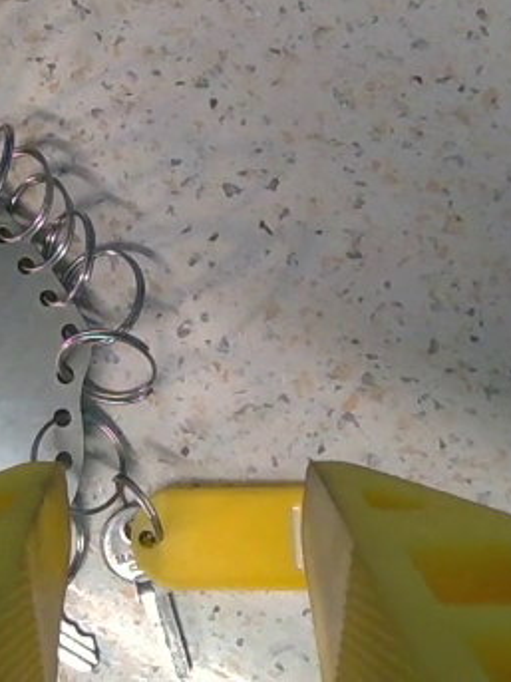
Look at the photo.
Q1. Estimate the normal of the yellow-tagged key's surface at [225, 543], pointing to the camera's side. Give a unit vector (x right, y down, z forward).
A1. x=-0.05, y=0.07, z=-1.00

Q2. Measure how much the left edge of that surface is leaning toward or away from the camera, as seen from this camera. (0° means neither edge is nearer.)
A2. Away from the camera by 5 deg

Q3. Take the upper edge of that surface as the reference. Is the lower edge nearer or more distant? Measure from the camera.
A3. More distant

